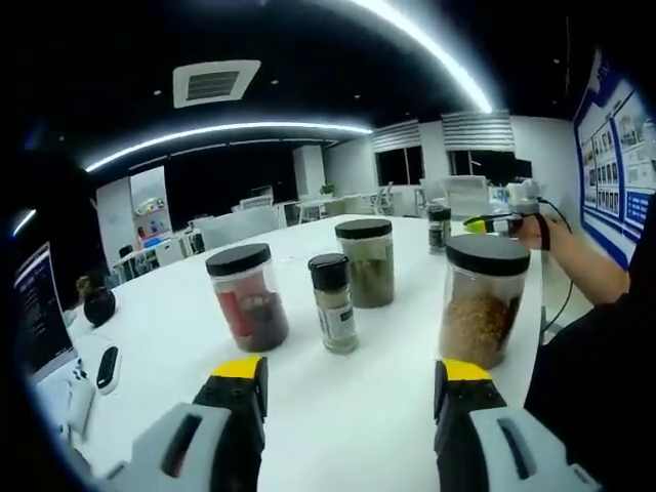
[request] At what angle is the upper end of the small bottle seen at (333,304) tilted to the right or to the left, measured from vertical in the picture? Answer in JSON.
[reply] {"direction": "left", "degrees": 9}
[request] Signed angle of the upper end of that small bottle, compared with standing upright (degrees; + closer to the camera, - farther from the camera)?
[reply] -1
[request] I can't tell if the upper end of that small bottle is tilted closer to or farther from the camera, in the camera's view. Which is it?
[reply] Closer
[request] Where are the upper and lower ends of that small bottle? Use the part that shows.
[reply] (326,254) and (341,353)
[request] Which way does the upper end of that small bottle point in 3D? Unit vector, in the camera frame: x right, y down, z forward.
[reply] x=-0.13, y=-0.97, z=-0.22
